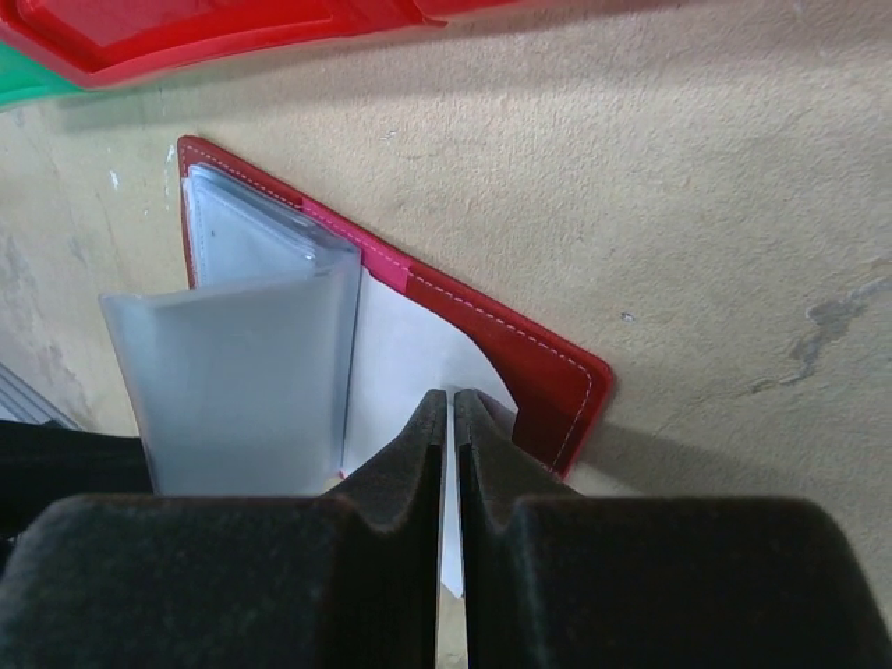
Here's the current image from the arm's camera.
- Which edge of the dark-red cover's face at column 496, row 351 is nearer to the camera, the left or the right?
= Right
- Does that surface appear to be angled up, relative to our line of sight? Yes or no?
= No
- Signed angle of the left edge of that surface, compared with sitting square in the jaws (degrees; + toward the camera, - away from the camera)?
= -35
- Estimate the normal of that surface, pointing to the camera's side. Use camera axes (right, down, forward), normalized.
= [-0.59, 0.38, -0.71]
